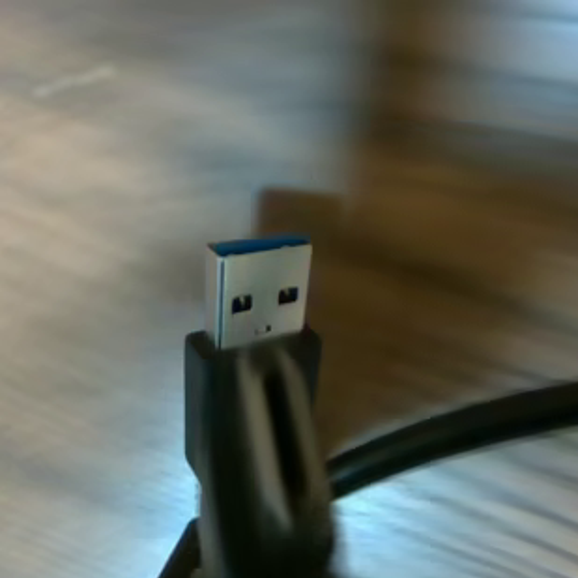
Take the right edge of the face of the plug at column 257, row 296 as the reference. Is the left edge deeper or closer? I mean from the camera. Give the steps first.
Normal (right, down, forward): (0.47, 0.36, -0.80)
Result: closer

